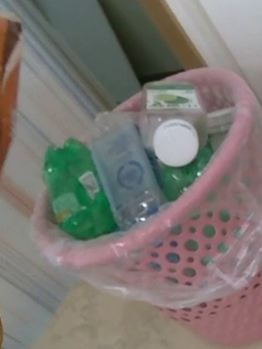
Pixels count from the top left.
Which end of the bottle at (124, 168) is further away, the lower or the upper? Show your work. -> Ends: lower (142, 224); upper (106, 112)
Axis, upper to lower (right, down, forward): [0.28, 0.85, -0.45]
Result: upper
